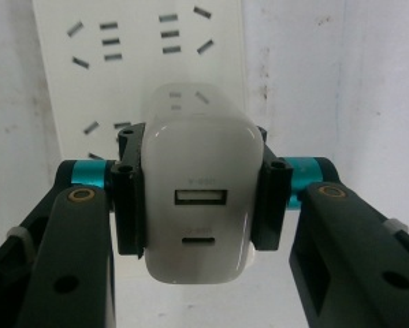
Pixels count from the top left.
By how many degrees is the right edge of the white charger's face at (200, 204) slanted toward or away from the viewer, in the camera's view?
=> 6° away
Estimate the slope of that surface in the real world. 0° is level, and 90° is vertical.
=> 10°
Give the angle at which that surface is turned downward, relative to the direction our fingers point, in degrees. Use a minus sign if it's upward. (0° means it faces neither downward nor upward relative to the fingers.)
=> 3
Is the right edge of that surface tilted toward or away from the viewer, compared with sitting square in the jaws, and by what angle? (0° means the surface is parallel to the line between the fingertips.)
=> 1° toward
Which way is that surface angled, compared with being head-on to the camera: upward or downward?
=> down
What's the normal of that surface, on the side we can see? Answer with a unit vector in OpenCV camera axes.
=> [0.11, 0.36, -0.93]
